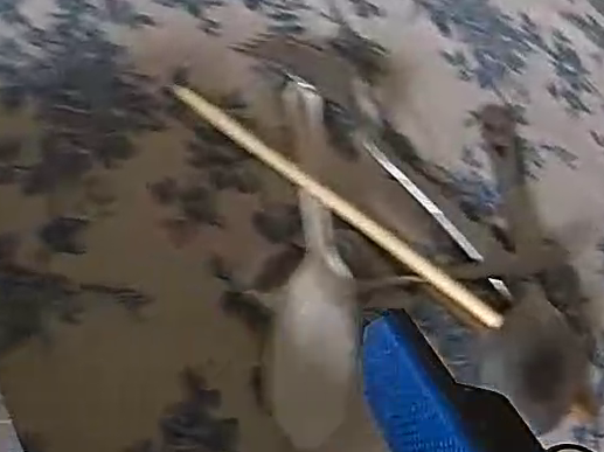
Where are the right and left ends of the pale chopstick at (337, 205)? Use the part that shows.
(499, 326) and (171, 86)

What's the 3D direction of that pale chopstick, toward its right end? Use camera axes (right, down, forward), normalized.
(0.81, 0.59, 0.00)

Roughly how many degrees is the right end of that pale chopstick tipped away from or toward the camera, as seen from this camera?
1 deg away from the camera

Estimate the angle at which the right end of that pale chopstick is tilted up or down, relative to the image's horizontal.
36 deg down

